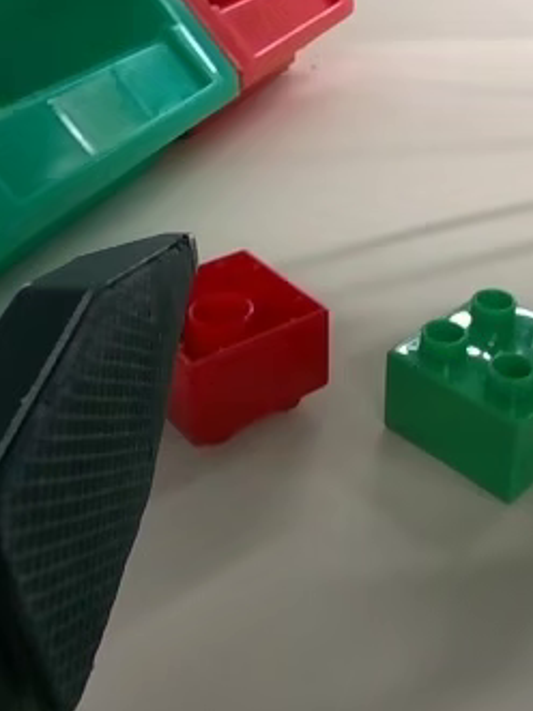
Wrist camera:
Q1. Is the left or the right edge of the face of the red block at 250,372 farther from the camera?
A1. The right edge.

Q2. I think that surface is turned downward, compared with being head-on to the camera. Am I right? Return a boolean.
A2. True

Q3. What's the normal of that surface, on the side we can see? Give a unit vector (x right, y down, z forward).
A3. [0.48, 0.48, -0.73]

